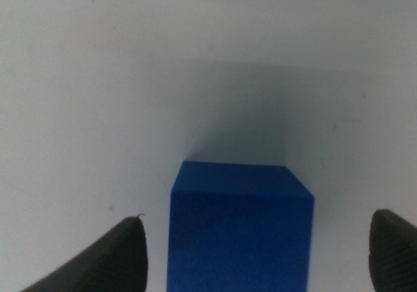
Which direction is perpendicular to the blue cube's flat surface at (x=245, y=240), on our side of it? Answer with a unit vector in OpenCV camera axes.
(-0.06, 0.11, -0.99)
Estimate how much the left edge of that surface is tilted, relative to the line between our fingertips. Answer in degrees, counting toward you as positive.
3
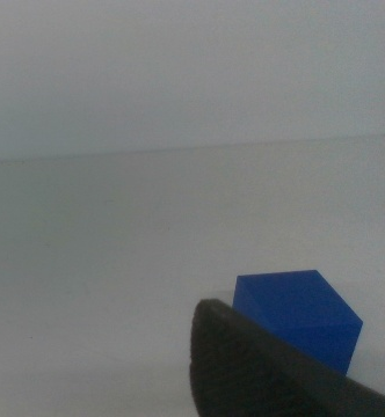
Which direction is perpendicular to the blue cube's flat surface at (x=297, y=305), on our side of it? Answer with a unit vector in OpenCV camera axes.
(0.08, -0.86, -0.51)
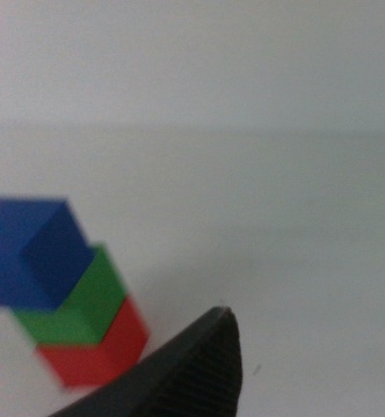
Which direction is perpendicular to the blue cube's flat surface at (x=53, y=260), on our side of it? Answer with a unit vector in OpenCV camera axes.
(0.88, 0.02, -0.47)
